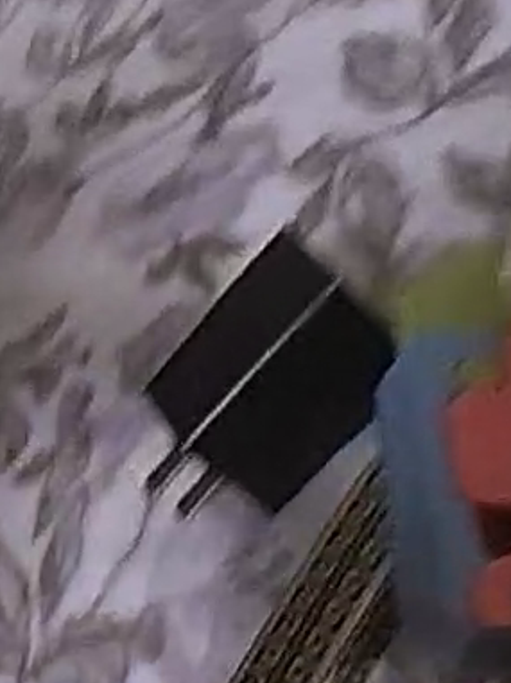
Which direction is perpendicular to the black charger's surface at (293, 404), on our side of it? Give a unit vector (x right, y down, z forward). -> x=0.37, y=0.52, z=-0.77
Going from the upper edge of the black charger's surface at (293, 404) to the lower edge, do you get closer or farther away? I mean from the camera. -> farther away
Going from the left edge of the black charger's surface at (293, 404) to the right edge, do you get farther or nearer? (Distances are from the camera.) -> farther
